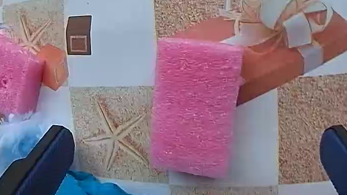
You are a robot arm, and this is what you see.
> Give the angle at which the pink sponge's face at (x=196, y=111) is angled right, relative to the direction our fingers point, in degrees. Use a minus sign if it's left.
-12
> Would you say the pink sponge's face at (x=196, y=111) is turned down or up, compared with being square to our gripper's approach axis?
Up.
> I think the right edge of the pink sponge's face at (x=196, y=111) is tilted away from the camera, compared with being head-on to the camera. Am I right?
No.
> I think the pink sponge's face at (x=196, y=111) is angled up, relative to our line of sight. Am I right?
No.
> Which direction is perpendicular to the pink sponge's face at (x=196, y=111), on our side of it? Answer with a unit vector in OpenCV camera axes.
x=-0.26, y=0.16, z=-0.95
